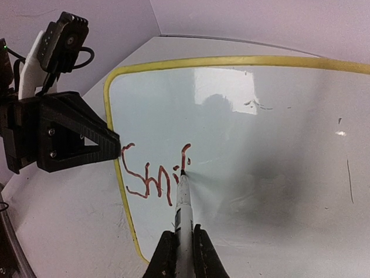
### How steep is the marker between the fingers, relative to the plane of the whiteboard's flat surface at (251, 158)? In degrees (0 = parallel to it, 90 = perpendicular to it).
66°.

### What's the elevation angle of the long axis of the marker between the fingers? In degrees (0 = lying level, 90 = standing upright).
33°.

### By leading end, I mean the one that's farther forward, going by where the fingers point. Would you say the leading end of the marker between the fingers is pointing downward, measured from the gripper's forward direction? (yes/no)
Yes.

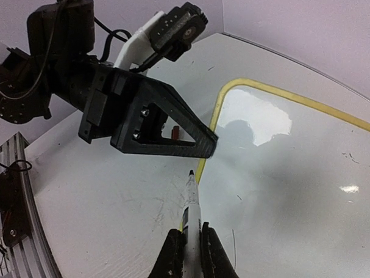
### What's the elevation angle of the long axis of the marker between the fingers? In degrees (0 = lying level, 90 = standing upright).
26°.

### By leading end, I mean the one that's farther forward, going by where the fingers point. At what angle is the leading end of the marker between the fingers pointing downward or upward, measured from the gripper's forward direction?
4° down.

